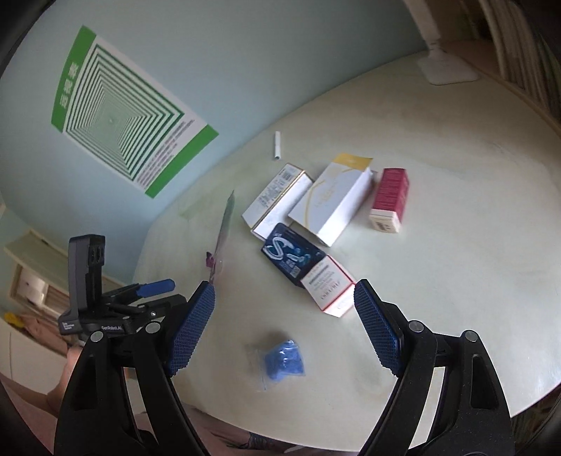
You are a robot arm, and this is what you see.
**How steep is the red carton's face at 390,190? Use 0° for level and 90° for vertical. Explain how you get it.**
Normal (right, down, forward): x=-0.62, y=-0.45, z=-0.65
Up: x=-0.61, y=-0.46, z=-0.65
Result: 1°

